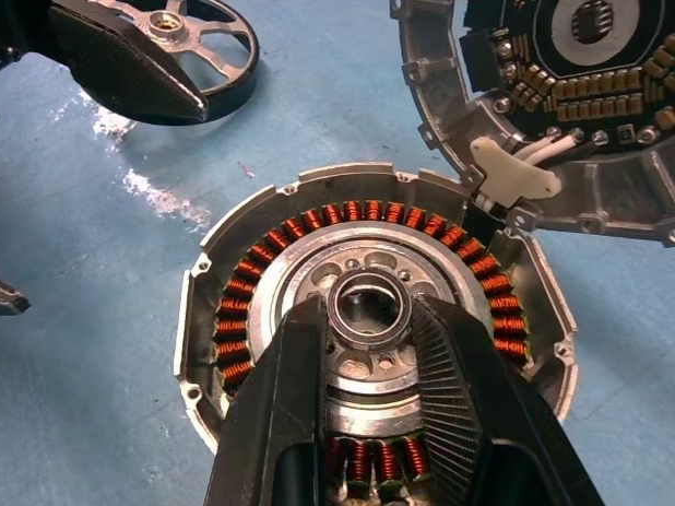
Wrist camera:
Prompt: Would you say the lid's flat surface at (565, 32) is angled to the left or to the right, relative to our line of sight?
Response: left

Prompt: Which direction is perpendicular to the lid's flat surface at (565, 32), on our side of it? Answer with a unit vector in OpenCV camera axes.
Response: x=-0.74, y=0.34, z=-0.58

